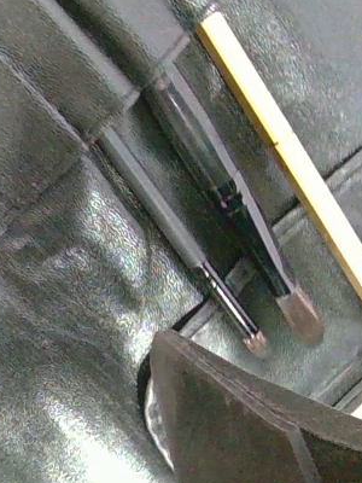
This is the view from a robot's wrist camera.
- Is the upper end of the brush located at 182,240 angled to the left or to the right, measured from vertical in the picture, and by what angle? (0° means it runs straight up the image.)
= 36° to the left
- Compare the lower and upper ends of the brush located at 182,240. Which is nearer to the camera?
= the upper end
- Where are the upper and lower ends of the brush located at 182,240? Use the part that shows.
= 102,132 and 266,355
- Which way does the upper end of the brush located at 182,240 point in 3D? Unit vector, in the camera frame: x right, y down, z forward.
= [-0.54, -0.76, -0.37]
